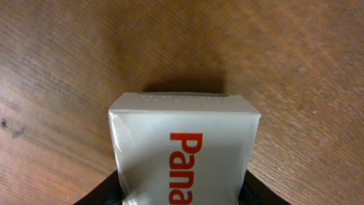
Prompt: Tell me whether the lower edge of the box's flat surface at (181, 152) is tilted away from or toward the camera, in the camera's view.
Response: away from the camera

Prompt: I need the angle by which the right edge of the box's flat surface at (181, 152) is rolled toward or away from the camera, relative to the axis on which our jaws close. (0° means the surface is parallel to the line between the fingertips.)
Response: away from the camera by 1 degree

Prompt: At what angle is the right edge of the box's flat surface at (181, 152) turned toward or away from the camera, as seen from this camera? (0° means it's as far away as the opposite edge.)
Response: away from the camera by 1 degree

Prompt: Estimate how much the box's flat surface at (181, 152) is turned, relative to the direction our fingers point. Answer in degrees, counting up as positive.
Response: 7

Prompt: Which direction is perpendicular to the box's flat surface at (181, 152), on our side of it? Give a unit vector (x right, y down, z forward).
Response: x=0.02, y=0.33, z=-0.94

